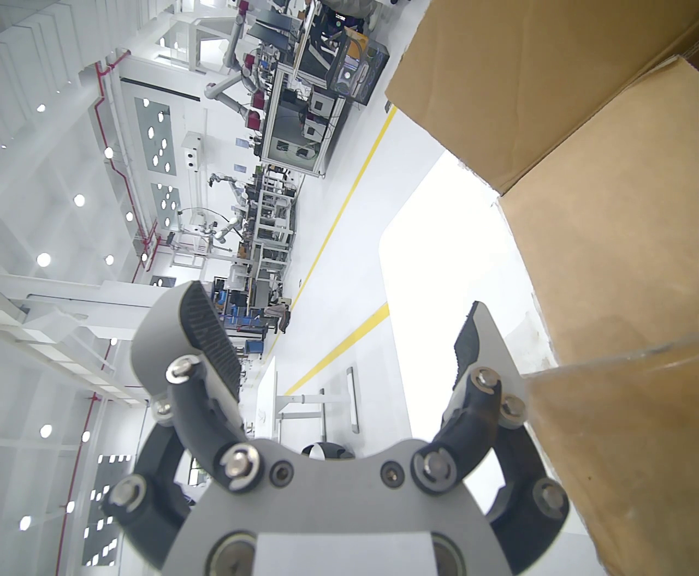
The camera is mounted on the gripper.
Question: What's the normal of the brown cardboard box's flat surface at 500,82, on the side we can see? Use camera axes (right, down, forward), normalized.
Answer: x=-0.39, y=0.55, z=-0.74

